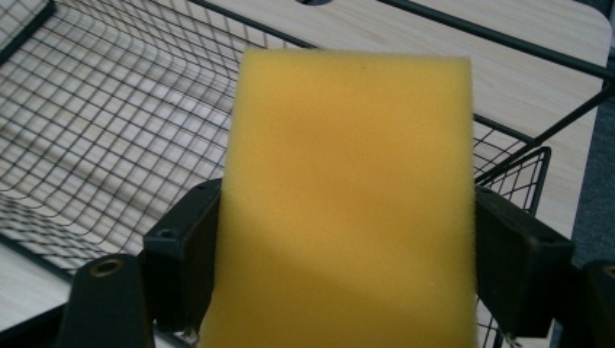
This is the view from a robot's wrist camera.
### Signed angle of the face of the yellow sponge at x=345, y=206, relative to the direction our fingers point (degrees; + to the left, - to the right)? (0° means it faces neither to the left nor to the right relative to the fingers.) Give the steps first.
Normal (right, down, forward): [-0.05, -0.16, -0.99]
Fingers: [-0.01, -0.31, 0.95]
Result: 4

